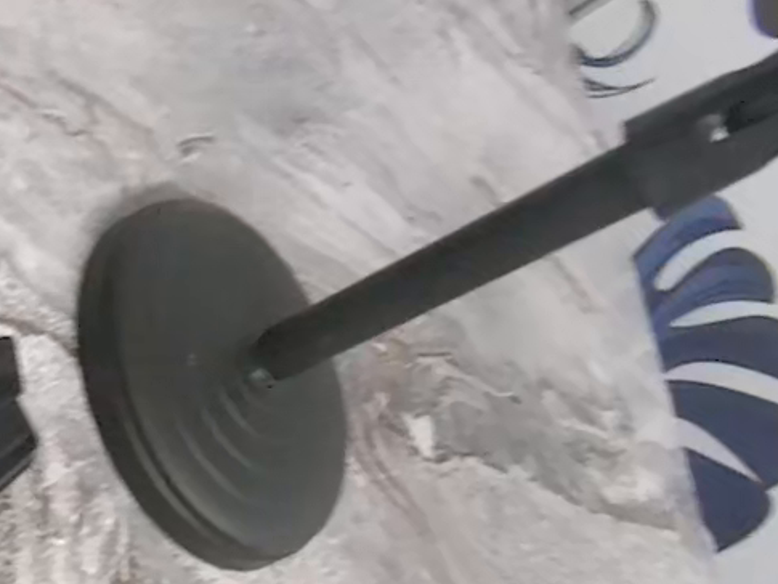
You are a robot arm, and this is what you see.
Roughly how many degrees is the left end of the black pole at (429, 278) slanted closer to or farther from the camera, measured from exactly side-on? 20° farther
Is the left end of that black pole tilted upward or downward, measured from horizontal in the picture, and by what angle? 27° down
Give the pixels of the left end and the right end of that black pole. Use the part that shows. (248, 368) and (638, 172)
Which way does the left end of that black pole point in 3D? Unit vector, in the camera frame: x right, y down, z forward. [-0.85, 0.39, 0.36]
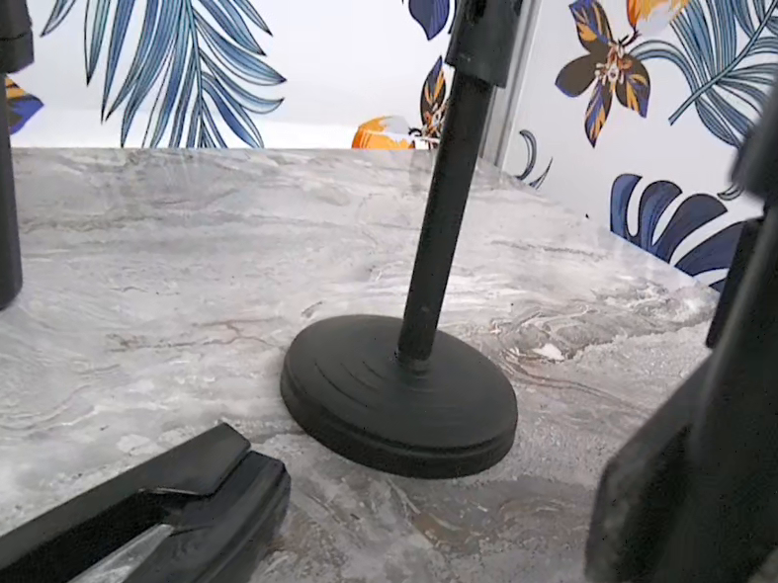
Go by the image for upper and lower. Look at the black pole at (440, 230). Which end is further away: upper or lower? lower
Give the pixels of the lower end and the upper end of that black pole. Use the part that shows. (410, 364) and (475, 76)
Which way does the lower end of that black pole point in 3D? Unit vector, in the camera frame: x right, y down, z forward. [-0.23, 0.92, 0.32]
